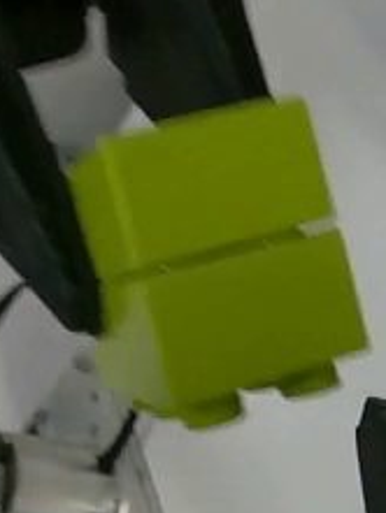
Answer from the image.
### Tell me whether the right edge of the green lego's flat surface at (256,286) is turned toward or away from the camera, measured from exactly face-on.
Away

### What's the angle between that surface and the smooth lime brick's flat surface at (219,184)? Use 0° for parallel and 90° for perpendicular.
2 degrees

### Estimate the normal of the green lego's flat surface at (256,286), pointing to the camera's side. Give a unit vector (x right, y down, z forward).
x=0.24, y=-0.03, z=-0.97

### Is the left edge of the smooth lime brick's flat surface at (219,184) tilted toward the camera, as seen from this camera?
Yes

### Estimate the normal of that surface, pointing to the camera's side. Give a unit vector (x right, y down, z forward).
x=0.26, y=-0.05, z=-0.96

